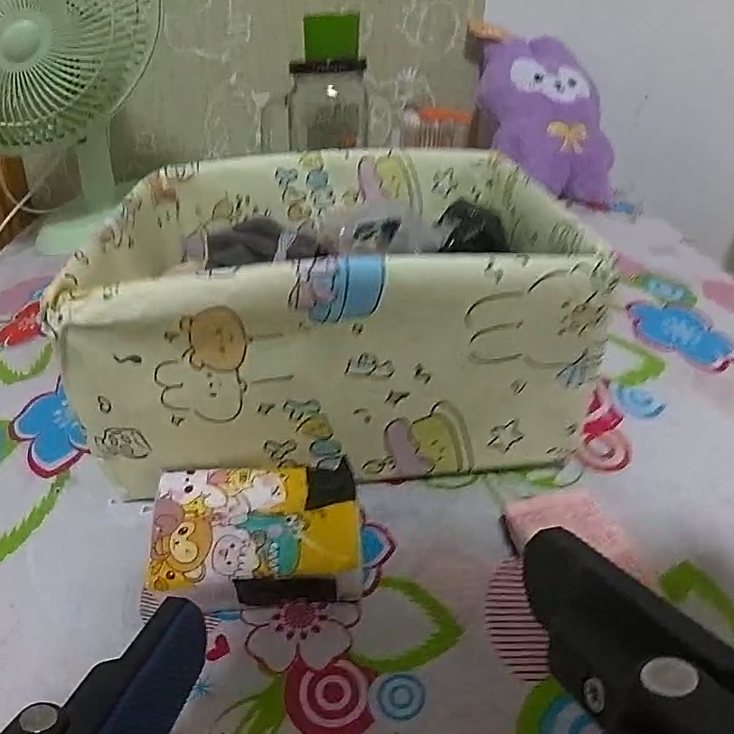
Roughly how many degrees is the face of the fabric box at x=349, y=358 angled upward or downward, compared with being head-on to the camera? Down by 35°
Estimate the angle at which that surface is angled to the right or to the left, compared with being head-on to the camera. Right by 6°
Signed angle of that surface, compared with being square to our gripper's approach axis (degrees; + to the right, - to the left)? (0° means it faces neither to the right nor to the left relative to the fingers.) 11
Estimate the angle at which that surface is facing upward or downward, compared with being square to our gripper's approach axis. Down by 29°
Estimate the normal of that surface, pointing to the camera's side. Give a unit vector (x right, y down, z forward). x=0.12, y=0.58, z=-0.81
